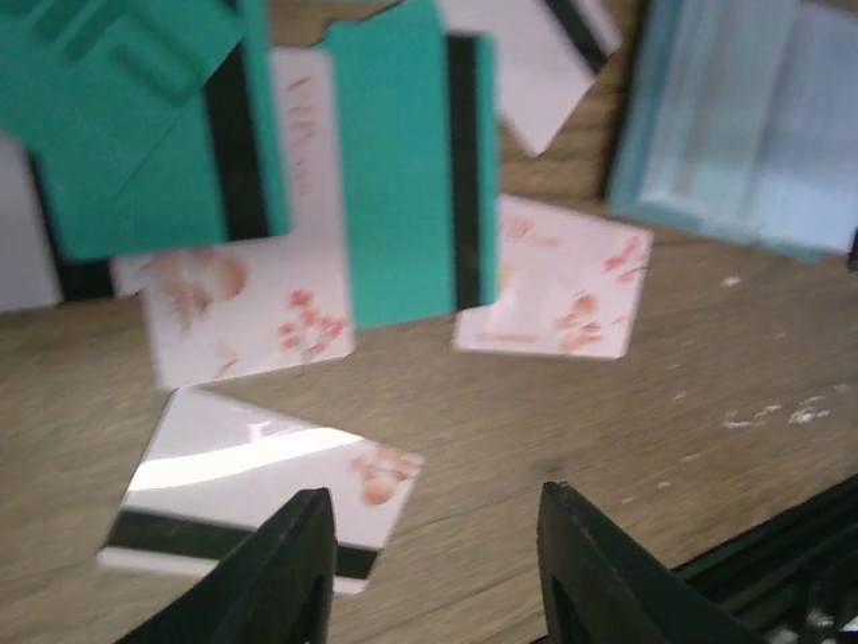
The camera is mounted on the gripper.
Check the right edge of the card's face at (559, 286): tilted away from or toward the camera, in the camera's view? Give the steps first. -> Normal (right, down, forward): x=0.47, y=0.22, z=-0.86
Result: away
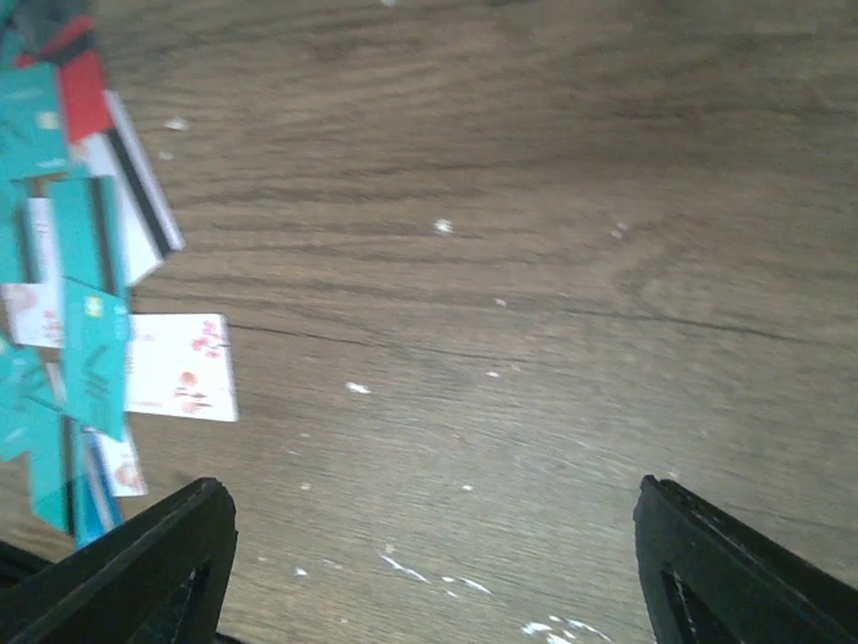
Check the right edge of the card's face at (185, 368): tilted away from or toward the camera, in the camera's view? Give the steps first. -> Normal (right, down, forward): x=-0.39, y=0.17, z=-0.90
Result: toward
